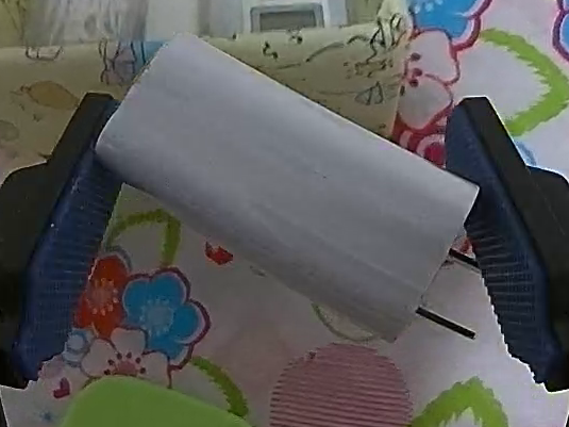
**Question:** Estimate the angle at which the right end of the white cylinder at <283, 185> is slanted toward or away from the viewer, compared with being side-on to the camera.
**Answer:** 12° toward the viewer

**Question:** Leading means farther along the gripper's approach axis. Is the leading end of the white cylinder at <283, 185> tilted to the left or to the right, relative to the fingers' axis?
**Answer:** to the left

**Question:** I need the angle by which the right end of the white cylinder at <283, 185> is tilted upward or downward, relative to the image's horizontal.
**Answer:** 32° downward

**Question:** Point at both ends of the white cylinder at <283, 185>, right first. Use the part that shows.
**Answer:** <438, 276> and <133, 84>

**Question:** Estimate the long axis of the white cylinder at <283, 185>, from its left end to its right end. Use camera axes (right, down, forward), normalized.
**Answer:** (0.83, 0.54, -0.17)

